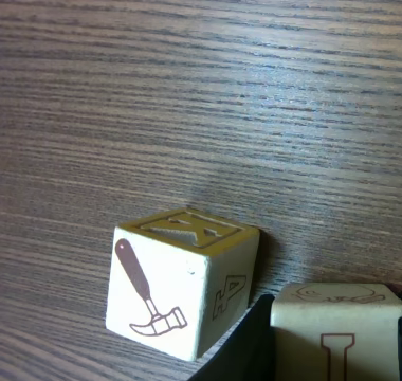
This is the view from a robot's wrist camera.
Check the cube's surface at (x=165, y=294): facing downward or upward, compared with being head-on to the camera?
Down

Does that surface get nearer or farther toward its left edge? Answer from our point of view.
Farther

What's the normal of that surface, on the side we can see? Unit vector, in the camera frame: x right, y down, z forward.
[-0.56, 0.13, -0.82]

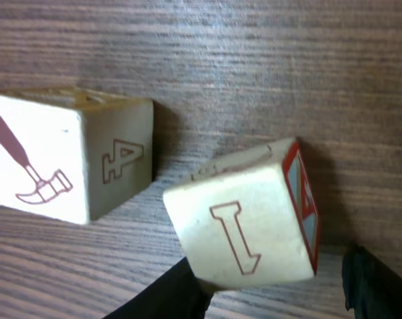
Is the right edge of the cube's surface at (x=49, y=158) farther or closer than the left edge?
Closer

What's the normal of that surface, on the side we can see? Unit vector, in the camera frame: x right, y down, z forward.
[-0.40, 0.28, -0.87]

